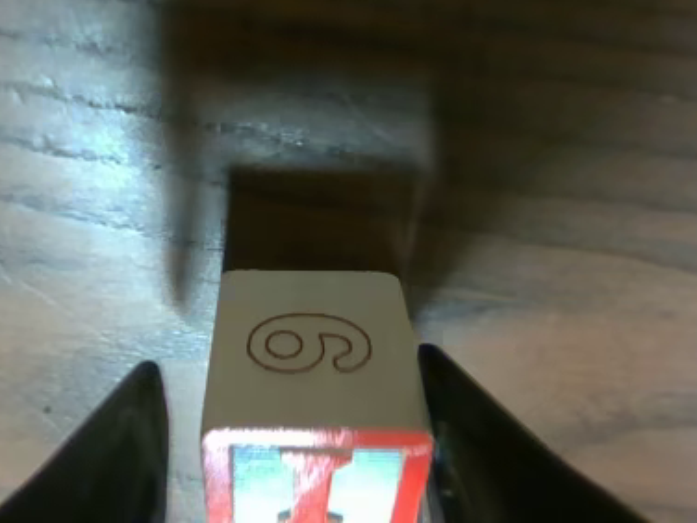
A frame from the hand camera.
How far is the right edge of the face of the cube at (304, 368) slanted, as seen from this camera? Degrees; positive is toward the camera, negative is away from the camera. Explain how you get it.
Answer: Normal (right, down, forward): x=0.07, y=-0.78, z=-0.63
Result: -2
